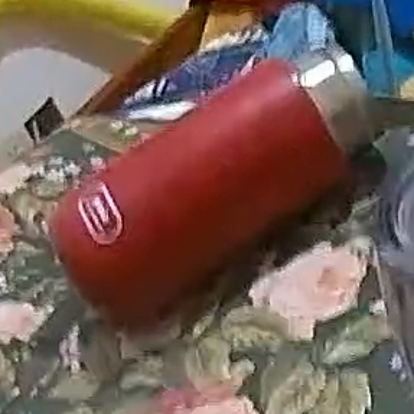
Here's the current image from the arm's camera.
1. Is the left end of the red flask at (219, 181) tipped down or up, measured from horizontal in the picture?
Down.
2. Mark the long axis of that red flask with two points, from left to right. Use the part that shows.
(80, 293) and (366, 81)
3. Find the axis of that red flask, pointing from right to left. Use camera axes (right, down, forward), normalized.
[-0.81, 0.59, 0.01]
